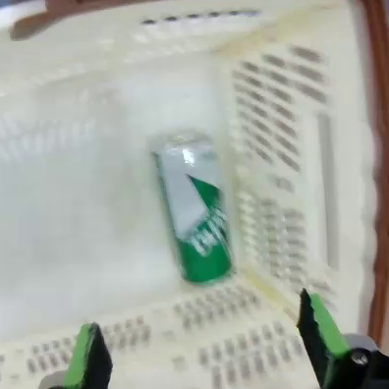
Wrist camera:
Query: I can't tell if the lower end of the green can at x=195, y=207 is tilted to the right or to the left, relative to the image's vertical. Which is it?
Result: to the right
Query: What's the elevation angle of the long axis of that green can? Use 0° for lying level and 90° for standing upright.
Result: 1 degree
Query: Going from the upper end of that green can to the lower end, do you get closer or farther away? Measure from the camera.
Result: farther away
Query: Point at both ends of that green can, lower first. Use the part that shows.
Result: x=208, y=281 and x=182, y=133
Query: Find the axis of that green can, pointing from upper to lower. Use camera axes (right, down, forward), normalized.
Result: (0.17, 0.95, 0.25)
